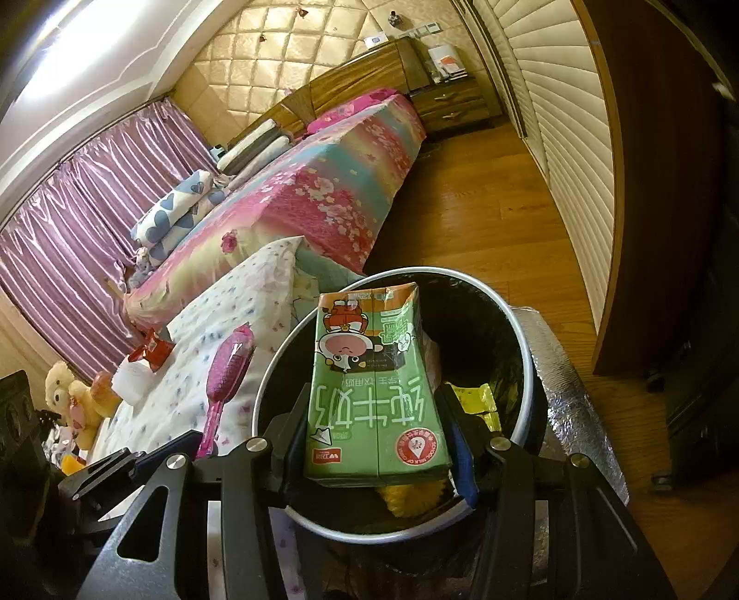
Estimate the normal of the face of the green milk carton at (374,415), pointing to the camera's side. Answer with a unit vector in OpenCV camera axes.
x=-0.13, y=-0.72, z=-0.69
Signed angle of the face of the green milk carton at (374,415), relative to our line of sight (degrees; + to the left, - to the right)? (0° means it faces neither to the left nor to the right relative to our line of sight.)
7
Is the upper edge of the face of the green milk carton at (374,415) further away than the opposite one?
yes
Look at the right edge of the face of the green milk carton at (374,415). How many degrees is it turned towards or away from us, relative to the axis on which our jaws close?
7° towards
